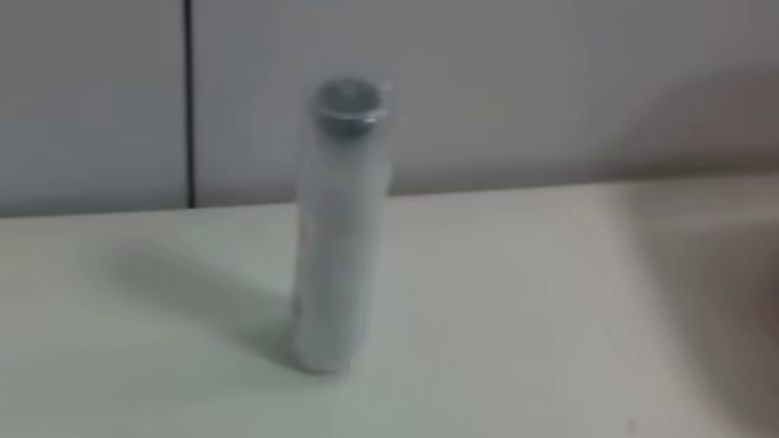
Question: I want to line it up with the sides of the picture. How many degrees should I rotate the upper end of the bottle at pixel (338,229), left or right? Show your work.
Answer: Ends: upper (352,77); lower (325,373)
Result: Turn it left by 5 degrees.

